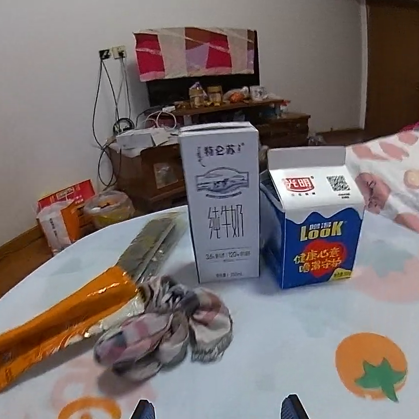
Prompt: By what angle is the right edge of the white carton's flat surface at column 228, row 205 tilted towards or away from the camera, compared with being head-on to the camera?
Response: Away by 6°.

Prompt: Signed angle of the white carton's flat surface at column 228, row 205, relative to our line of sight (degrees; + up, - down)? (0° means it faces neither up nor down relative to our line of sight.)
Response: -23

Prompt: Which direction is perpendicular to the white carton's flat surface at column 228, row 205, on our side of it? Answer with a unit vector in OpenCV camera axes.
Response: (0.05, 0.40, -0.91)

